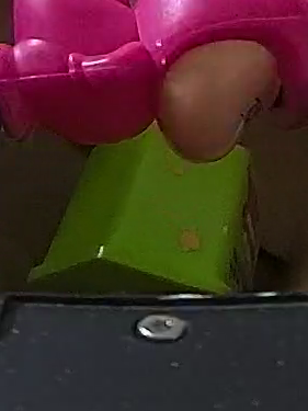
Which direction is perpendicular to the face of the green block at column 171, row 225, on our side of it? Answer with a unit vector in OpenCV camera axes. [0.24, -0.53, -0.81]
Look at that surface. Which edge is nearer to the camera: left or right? The left edge
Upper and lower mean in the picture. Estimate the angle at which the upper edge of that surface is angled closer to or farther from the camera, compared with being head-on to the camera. 32° farther from the camera
